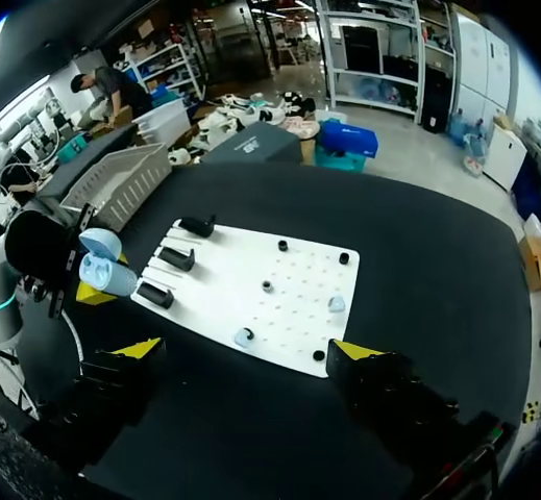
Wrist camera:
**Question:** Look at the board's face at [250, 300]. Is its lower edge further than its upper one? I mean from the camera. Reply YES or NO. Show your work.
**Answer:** Normal (right, down, forward): x=-0.15, y=-0.57, z=-0.81
Result: NO

